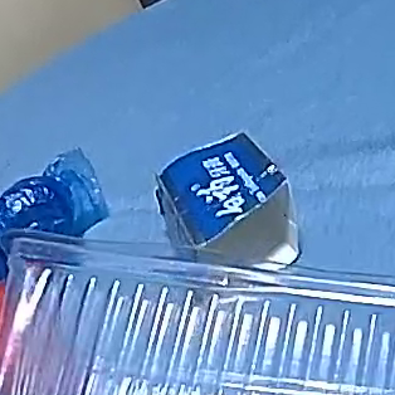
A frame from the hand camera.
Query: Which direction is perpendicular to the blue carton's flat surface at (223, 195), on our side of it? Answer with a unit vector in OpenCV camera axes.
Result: x=-0.39, y=-0.77, z=-0.50
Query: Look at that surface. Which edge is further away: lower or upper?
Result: upper
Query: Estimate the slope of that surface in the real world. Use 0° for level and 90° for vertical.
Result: 4 degrees
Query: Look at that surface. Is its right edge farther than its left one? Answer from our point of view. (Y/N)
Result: N
